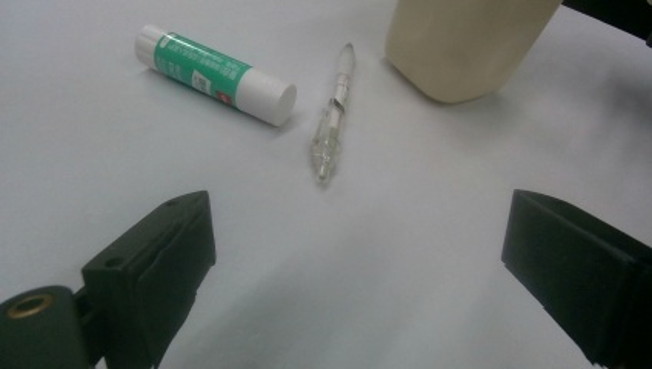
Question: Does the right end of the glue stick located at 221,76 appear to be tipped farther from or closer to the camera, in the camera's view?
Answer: closer

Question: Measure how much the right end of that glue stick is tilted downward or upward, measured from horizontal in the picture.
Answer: 24 degrees down

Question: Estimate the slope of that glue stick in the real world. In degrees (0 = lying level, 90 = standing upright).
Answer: 0 degrees

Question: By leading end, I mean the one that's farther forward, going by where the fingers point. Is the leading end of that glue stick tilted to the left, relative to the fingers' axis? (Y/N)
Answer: Y

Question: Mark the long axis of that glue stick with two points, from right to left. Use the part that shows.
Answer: 292,108 and 136,38

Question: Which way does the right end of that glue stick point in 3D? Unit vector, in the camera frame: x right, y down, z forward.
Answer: x=0.89, y=0.43, z=-0.14

